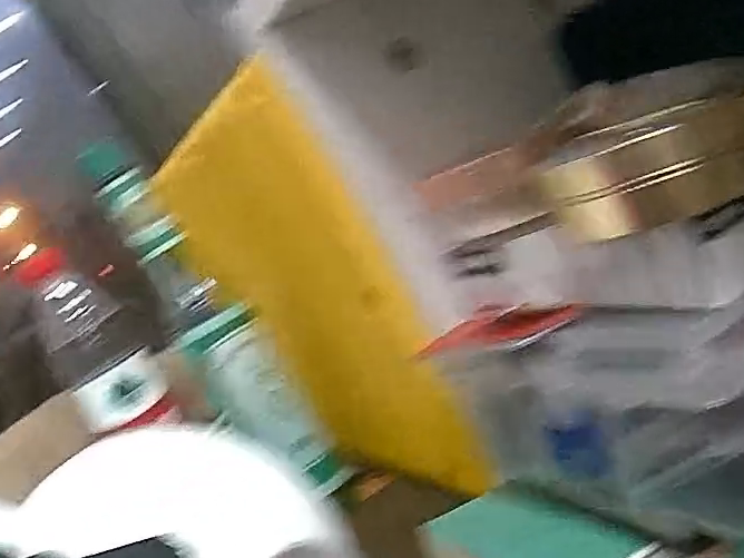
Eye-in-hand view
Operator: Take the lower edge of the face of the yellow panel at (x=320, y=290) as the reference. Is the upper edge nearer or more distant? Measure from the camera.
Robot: Nearer
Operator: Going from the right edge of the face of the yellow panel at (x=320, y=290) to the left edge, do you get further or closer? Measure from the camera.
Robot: Further
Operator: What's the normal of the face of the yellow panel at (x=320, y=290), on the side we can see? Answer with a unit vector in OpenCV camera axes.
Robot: x=-0.75, y=0.43, z=-0.51
